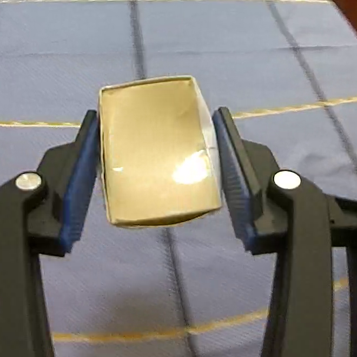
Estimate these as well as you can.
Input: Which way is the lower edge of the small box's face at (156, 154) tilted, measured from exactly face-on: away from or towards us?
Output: Towards us.
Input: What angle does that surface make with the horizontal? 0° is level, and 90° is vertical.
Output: 10 deg.
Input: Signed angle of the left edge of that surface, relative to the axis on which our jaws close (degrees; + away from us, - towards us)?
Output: 1
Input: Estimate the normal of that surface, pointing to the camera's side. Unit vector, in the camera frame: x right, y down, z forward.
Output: (0.04, -0.26, -0.96)
